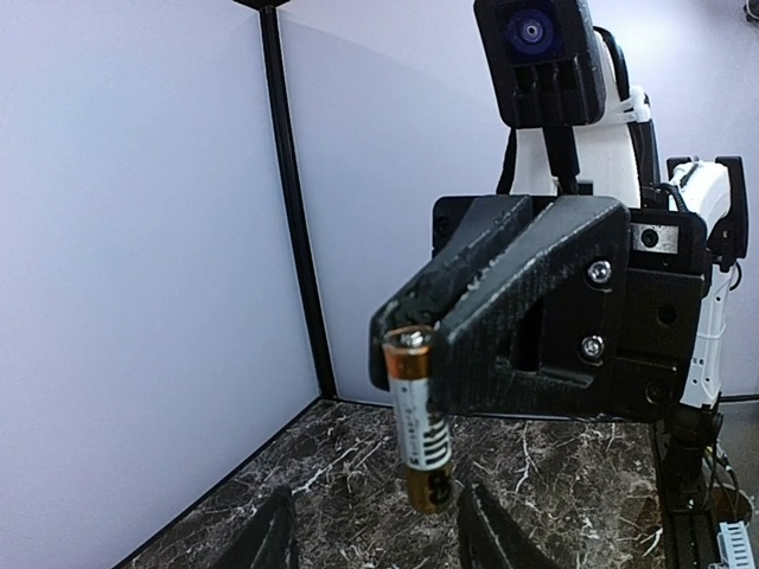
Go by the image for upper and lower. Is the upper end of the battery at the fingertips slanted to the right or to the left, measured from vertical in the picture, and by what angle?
left by 13°
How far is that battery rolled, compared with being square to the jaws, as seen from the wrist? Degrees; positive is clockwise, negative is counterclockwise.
-12
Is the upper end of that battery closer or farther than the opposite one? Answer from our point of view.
closer
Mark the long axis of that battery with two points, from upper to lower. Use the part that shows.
398,328 and 440,511
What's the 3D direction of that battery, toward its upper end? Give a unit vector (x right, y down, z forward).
[-0.23, -0.93, -0.28]
